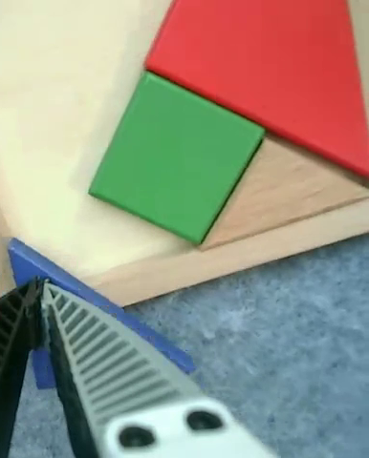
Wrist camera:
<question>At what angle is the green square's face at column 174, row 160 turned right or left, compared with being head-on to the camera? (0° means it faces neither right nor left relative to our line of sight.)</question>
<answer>10° right</answer>
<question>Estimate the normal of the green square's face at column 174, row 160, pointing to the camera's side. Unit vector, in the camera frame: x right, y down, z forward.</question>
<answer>x=0.19, y=0.28, z=-0.94</answer>
